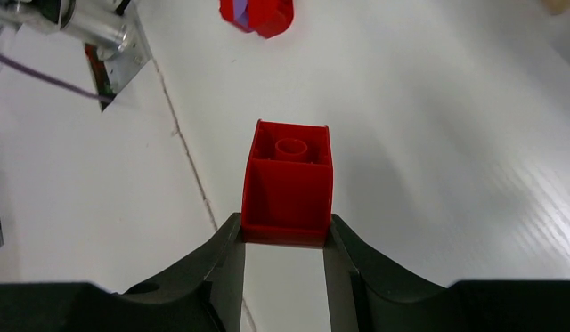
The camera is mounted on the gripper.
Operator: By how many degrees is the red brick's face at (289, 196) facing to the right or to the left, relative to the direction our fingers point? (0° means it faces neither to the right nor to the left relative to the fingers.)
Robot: To the left by 4°
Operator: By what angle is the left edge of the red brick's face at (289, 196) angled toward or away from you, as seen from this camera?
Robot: Away from me by 3°
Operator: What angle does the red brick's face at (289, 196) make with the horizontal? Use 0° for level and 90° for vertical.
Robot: 31°
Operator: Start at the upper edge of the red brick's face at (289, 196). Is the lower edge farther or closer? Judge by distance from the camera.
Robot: Farther
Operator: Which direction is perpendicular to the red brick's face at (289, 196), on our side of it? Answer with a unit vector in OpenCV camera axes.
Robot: [-0.06, 0.11, -0.99]
